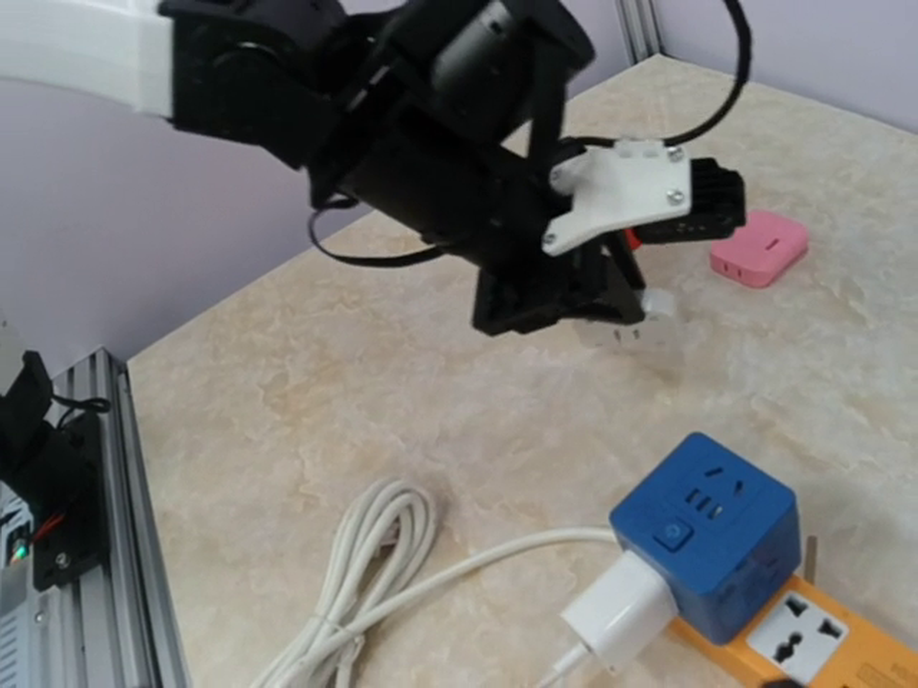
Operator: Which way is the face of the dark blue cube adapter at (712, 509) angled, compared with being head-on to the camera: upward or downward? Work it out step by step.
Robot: Normal (right, down, forward): x=-0.37, y=-0.67, z=-0.64
Result: Upward.
